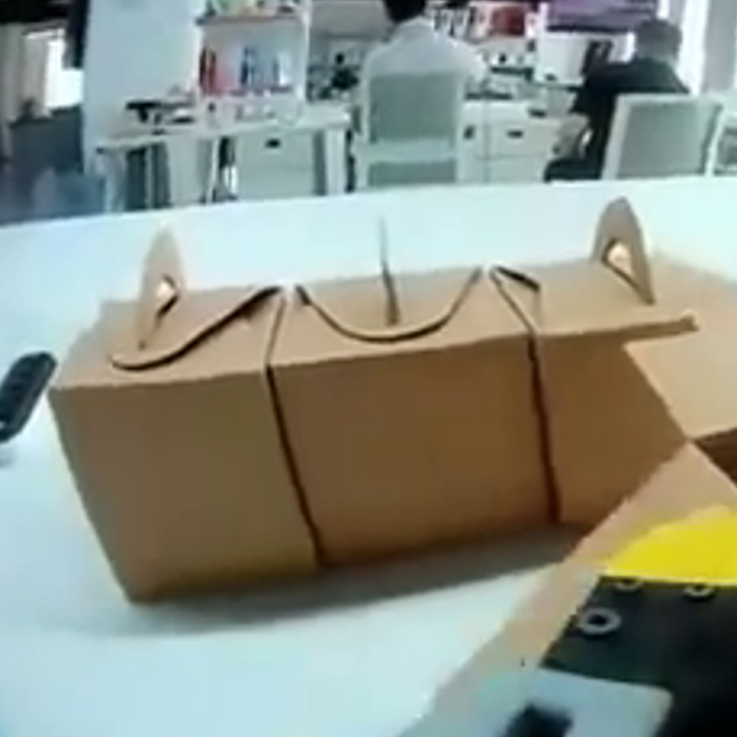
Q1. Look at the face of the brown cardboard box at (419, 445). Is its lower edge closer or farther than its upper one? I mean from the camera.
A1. Farther.

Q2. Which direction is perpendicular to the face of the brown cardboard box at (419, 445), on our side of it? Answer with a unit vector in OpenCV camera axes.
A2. x=-0.01, y=0.36, z=-0.93

